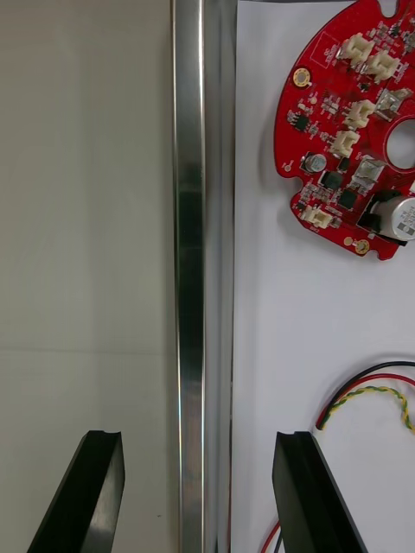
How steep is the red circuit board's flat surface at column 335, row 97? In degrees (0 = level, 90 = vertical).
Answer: 10°
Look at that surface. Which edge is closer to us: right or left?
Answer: left
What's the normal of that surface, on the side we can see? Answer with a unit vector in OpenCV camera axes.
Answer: x=0.10, y=0.28, z=-0.95
